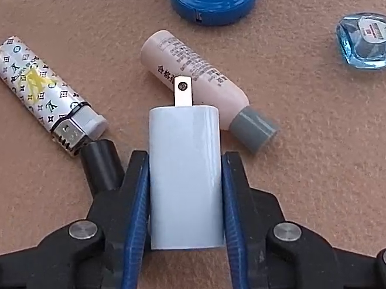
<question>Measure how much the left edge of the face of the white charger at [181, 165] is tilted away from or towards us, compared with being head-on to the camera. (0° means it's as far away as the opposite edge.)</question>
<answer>2° away</answer>
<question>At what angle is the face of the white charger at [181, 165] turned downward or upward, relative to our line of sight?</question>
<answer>12° up</answer>
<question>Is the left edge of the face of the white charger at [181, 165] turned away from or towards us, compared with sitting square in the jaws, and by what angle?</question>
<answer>2° away</answer>
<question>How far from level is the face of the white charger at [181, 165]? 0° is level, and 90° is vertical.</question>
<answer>5°</answer>
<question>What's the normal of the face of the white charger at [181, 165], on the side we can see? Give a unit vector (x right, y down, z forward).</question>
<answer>[-0.01, -0.27, -0.96]</answer>
